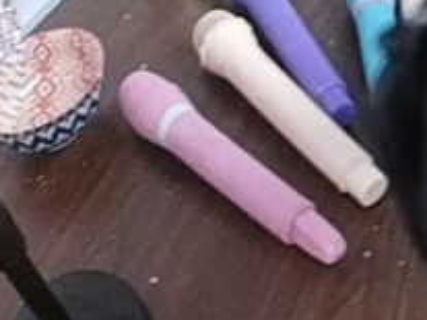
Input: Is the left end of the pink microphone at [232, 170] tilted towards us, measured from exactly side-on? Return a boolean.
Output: False
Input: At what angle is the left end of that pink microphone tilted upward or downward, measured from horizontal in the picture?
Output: 39° up
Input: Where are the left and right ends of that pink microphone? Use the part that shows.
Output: [125, 79] and [342, 256]
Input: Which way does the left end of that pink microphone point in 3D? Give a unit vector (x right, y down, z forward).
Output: x=-0.66, y=-0.51, z=0.55
